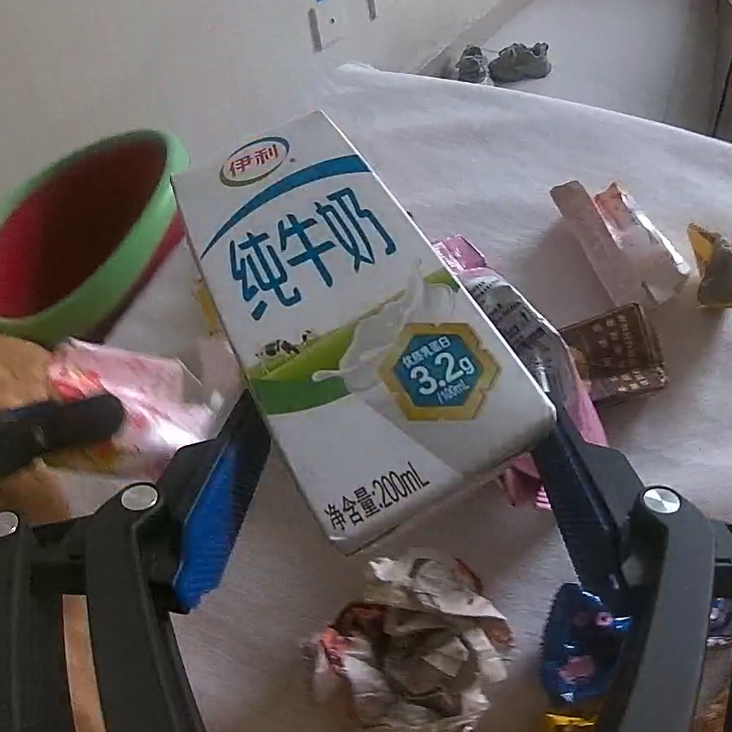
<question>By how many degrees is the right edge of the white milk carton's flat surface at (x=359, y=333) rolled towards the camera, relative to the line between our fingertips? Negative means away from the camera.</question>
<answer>1</answer>
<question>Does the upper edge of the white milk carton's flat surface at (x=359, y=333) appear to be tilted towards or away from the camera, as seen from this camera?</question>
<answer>Away.</answer>
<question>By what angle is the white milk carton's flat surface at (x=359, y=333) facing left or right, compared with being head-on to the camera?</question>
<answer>Left by 5 deg.</answer>
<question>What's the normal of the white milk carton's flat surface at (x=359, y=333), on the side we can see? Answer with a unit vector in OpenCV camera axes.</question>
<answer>(-0.06, -0.39, -0.92)</answer>
